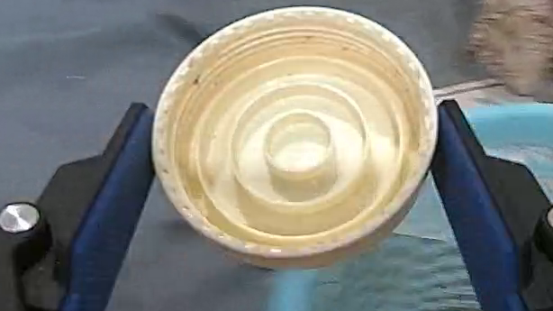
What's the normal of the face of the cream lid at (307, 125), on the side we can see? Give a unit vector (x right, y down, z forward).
(-0.24, -0.35, -0.90)
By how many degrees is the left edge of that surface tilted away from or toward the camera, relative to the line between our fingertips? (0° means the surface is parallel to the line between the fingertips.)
Away by 13 degrees
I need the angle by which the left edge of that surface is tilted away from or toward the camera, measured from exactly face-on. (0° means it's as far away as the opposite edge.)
Away by 12 degrees
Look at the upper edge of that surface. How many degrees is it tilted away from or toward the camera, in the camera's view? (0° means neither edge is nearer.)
Away by 24 degrees
